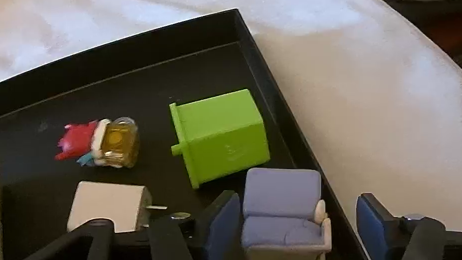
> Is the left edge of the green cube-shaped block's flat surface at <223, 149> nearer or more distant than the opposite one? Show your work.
Normal (right, down, forward): (0.26, 0.37, -0.89)
Result: Nearer.
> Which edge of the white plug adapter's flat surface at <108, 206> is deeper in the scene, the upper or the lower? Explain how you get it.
Normal (right, down, forward): (-0.08, -0.61, -0.79)
Result: The upper edge.
